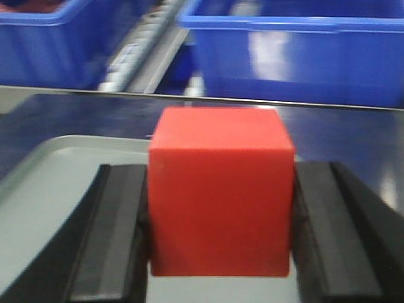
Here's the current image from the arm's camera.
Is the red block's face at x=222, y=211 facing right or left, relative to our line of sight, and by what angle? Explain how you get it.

Normal (right, down, forward): [0.05, 0.53, -0.85]
Result: 7° right.

